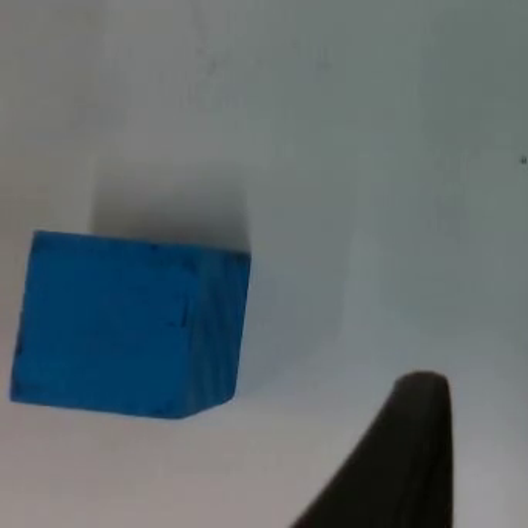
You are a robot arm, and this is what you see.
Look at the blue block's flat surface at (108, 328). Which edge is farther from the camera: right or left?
the left edge
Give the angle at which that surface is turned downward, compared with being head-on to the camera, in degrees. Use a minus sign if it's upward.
0
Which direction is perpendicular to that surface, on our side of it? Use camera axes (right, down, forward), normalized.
[-0.29, -0.05, -0.96]
